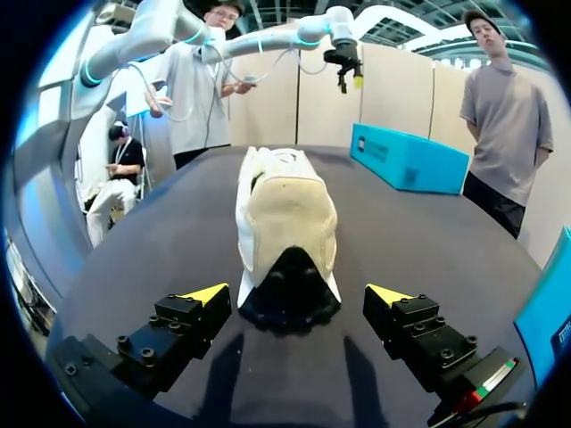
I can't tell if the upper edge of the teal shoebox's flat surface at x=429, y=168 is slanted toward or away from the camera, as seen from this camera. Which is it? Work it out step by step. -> Normal (right, down, forward): [0.04, 0.50, -0.86]
Result: toward
